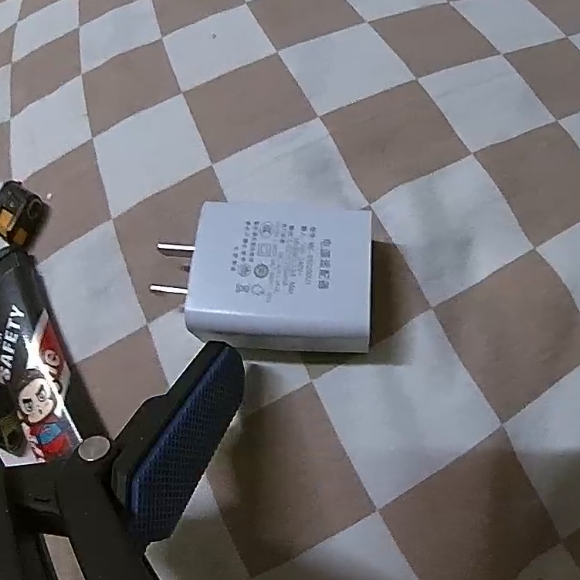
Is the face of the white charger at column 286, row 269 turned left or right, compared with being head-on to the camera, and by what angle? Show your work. Normal (right, down, forward): x=-0.11, y=-0.35, z=-0.93
Result: 7° left
